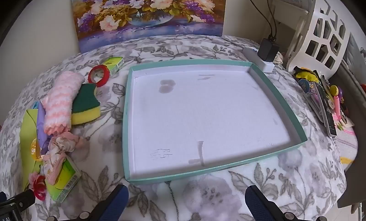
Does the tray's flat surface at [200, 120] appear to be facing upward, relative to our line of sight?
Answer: yes
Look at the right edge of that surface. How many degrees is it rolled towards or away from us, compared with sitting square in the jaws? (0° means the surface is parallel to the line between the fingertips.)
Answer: away by 3 degrees
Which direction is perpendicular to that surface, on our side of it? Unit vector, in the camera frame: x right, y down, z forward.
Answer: x=0.04, y=-0.66, z=-0.75
